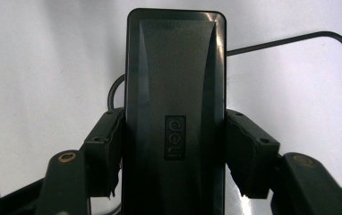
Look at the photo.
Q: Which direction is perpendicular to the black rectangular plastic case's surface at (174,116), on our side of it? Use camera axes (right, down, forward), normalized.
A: [0.07, -0.06, -1.00]
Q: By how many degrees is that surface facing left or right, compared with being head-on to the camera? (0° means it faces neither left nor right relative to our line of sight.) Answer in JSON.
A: {"direction": "right", "degrees": 5}
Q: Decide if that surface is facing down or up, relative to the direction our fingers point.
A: up
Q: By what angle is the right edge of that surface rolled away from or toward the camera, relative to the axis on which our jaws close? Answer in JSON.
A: {"direction": "toward", "degrees": 2}
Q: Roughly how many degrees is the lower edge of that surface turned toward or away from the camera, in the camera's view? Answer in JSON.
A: {"direction": "toward", "degrees": 1}
